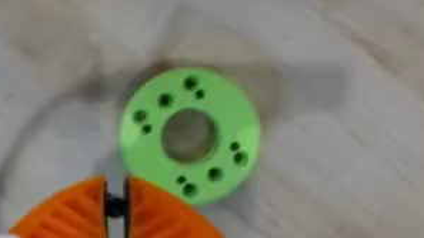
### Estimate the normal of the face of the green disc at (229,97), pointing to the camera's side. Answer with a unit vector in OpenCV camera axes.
(0.17, 0.07, -0.98)

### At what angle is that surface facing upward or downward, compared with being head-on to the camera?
2° down

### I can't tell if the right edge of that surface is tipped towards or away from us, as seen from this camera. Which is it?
away

